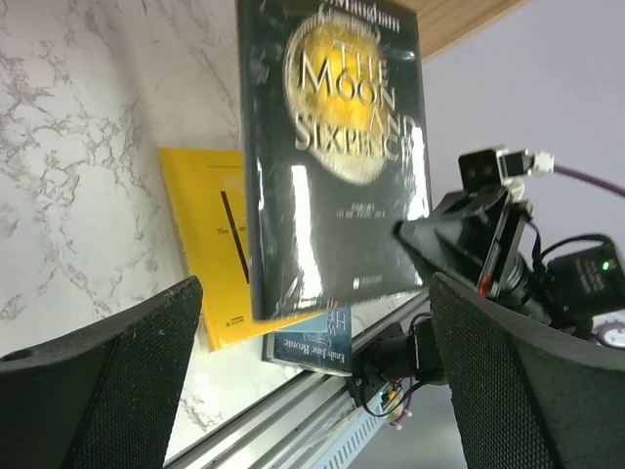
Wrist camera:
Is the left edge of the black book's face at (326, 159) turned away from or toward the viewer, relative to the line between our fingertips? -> Toward.
